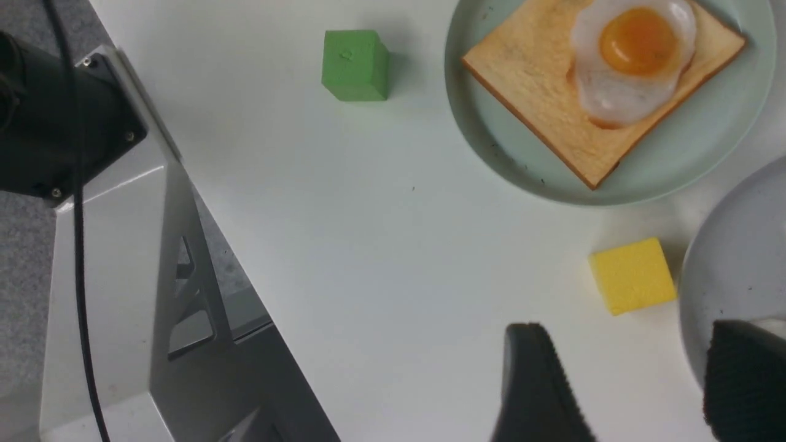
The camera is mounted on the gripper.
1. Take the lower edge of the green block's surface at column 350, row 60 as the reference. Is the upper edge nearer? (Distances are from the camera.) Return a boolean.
false
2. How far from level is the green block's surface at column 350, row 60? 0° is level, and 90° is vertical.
1°
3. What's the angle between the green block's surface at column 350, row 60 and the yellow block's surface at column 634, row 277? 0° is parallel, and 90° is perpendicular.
1°
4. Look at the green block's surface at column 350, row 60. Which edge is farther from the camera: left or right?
left
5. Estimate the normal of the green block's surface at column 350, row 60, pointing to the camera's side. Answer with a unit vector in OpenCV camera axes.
[-0.25, -0.11, -0.96]
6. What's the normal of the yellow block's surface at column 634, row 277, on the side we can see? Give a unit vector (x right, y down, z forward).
[-0.26, -0.10, -0.96]
